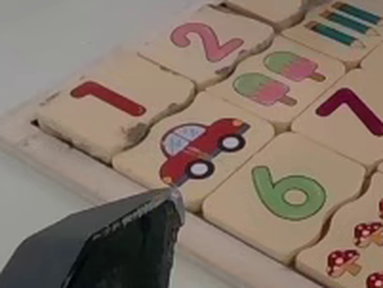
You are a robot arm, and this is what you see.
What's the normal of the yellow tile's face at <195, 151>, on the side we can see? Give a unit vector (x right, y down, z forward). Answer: x=-0.06, y=-0.74, z=-0.67
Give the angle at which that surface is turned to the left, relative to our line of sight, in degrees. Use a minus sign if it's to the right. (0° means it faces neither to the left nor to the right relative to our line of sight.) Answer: 5
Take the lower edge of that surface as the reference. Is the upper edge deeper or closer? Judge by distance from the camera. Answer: deeper
